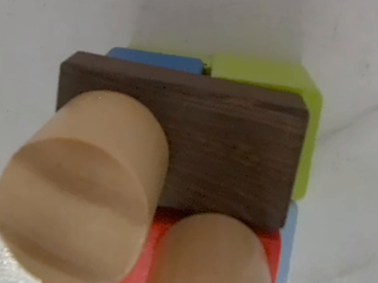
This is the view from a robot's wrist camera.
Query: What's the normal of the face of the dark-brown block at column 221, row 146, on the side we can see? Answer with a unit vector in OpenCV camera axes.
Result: [-0.09, 0.32, -0.94]
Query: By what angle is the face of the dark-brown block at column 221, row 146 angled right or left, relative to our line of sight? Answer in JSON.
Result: {"direction": "left", "degrees": 2}
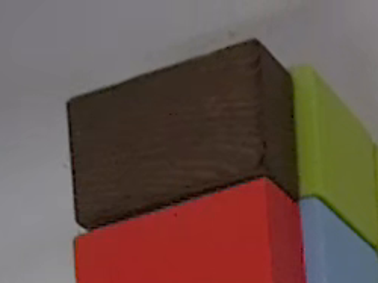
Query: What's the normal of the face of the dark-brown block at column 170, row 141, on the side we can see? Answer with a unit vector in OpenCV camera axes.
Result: [-0.61, -0.41, -0.68]
